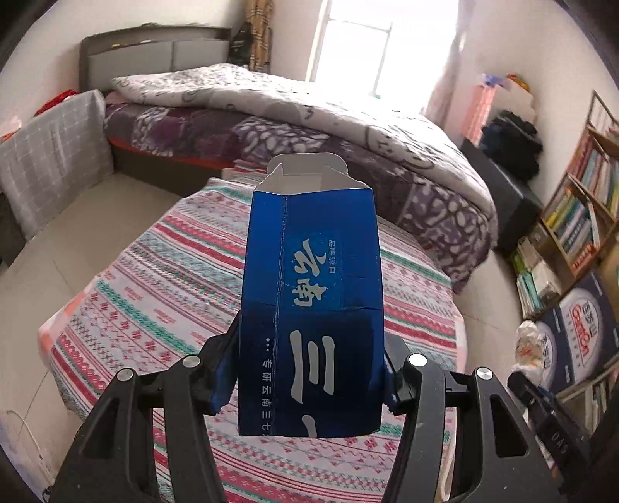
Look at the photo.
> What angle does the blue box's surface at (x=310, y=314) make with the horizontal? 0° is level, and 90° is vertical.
28 deg
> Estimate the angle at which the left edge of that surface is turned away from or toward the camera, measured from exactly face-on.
away from the camera by 1 deg
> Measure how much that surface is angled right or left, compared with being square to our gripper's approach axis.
left by 4 deg
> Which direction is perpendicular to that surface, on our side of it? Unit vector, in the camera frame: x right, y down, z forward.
[-0.03, -0.30, -0.95]
